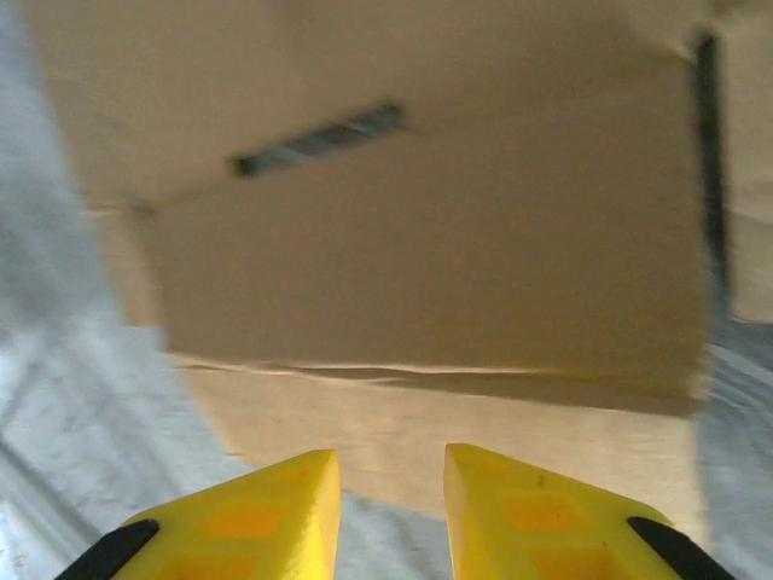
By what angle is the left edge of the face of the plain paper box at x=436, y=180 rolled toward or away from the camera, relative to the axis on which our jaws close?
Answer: Away by 31°.
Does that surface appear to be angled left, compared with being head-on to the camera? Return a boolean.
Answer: True
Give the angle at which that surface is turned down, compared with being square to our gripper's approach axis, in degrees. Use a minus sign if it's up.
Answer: -12
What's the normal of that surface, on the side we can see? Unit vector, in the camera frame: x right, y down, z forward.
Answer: x=-0.52, y=0.21, z=-0.83
